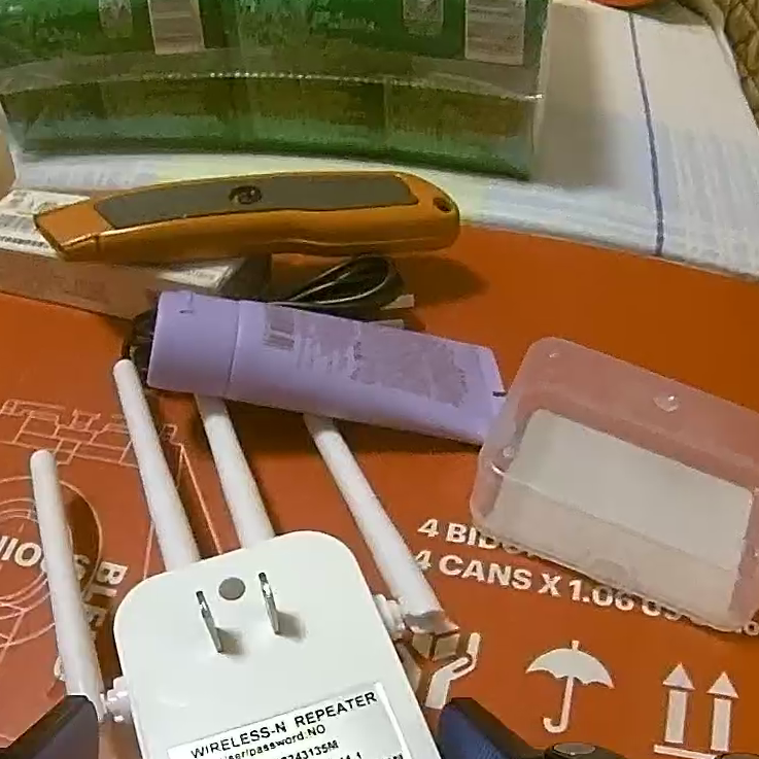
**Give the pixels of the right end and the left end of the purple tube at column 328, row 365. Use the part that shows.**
column 502, row 400 and column 152, row 337

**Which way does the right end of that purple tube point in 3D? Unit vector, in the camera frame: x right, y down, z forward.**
(0.91, 0.17, 0.37)

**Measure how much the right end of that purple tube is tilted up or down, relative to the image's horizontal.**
10° down

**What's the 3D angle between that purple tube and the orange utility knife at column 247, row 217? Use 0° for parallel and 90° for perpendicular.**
18°

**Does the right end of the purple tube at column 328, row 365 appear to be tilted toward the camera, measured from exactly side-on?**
No

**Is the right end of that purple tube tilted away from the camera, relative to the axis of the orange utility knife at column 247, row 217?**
Yes

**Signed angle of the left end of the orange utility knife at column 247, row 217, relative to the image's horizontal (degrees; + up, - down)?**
-3

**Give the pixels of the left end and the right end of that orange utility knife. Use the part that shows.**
column 36, row 238 and column 458, row 212

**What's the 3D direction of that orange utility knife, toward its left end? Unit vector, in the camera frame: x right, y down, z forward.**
(-0.99, 0.05, -0.15)

